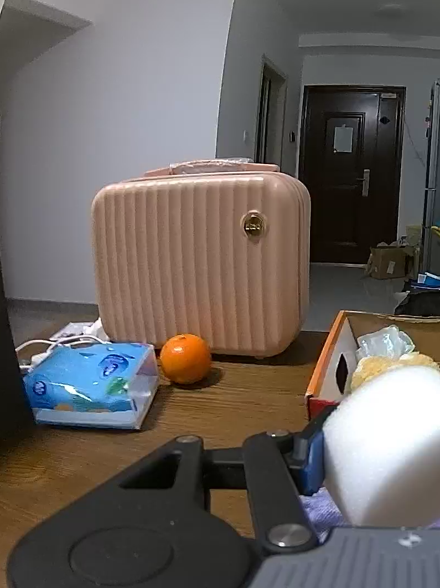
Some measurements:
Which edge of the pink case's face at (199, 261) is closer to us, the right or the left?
Right.

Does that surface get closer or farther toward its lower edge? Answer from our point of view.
Farther.

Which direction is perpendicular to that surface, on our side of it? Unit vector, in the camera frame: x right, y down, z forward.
[-0.36, 0.26, -0.90]

